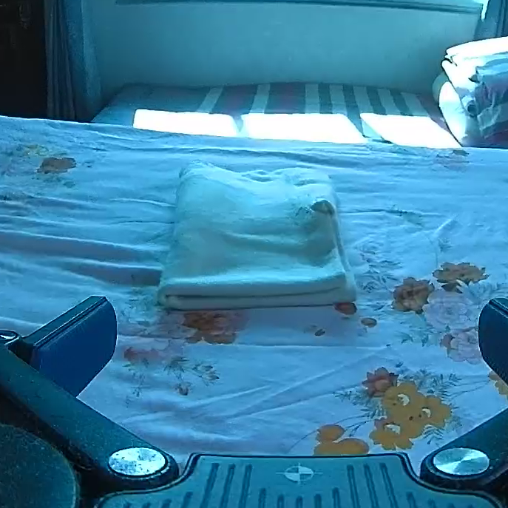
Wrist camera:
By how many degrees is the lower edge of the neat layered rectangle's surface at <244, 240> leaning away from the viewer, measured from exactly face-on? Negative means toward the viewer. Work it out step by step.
Normal (right, down, forward): x=0.05, y=-0.75, z=-0.66
Result: -50
